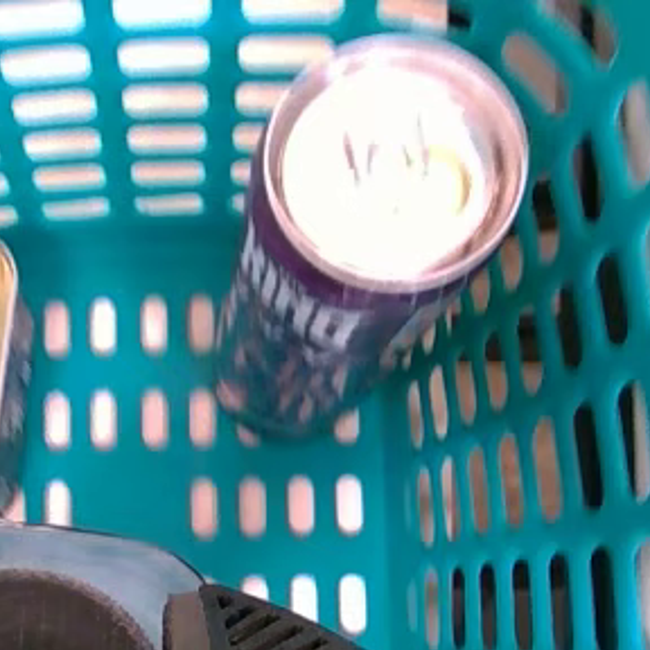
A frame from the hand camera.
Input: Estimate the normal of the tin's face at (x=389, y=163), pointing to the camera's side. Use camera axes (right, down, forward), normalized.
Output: x=0.15, y=-0.29, z=-0.94
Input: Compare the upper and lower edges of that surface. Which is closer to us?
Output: Lower
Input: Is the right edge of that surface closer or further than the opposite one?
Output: Further
